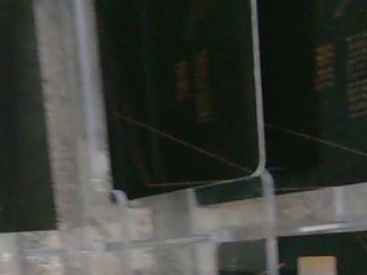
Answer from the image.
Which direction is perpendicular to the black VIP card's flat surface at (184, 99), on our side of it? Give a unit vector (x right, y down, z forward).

[-0.72, -0.03, -0.70]

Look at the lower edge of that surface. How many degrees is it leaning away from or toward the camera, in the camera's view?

6° toward

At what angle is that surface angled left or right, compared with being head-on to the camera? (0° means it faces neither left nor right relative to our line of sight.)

46° left

